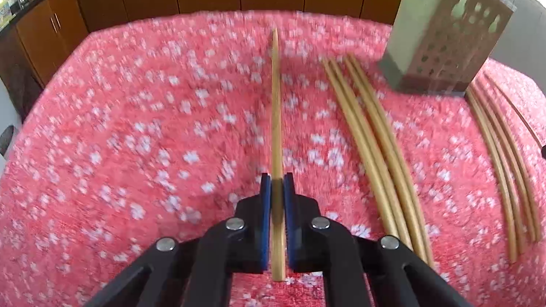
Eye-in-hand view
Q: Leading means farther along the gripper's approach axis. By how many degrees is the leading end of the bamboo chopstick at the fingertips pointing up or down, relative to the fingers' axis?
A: up by 35 deg
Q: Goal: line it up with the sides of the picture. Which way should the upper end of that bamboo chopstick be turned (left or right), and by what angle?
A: turn it right by 1 deg
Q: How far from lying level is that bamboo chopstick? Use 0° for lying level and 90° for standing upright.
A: 2 deg
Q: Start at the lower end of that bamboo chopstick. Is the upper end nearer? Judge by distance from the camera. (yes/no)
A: no
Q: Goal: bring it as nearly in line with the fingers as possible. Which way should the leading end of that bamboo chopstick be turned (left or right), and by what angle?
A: 0 deg
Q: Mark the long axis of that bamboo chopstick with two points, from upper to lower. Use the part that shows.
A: (275,28) and (278,281)
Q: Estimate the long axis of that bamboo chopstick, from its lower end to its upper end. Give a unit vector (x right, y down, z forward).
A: (0.00, -0.84, 0.54)
